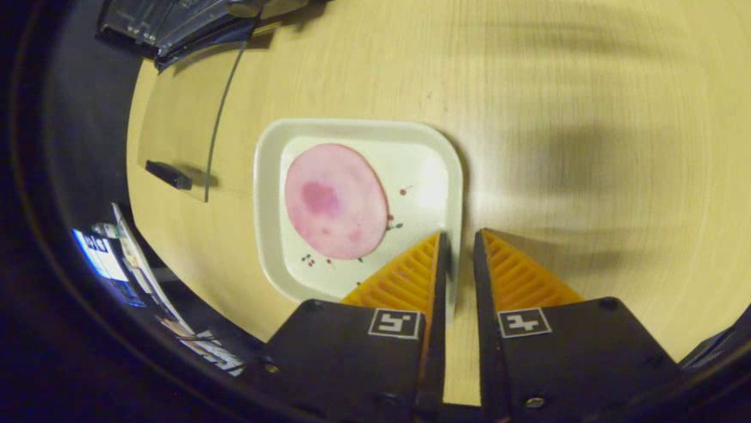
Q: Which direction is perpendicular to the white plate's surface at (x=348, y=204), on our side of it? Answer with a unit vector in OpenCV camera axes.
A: x=-0.43, y=0.17, z=-0.89
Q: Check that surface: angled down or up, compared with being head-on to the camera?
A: Down.
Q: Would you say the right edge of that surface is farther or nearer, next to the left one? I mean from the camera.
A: Nearer.
